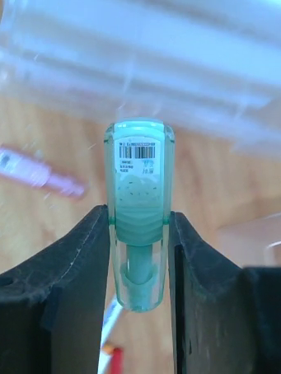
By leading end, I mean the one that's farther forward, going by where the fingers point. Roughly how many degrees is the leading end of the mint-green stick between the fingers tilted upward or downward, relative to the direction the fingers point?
59 degrees up.
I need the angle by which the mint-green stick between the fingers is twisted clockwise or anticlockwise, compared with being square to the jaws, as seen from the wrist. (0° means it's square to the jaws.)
1 degree clockwise.
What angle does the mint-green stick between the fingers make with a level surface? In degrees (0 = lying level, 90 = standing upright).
17 degrees.
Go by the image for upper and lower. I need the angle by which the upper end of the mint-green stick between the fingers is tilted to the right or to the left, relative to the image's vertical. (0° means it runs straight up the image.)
0 degrees.
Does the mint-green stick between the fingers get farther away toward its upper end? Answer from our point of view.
No.
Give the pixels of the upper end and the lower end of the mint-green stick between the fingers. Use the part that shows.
(x=139, y=118) and (x=141, y=311)
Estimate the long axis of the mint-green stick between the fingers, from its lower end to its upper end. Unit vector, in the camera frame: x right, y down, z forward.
(-0.01, -0.93, -0.36)
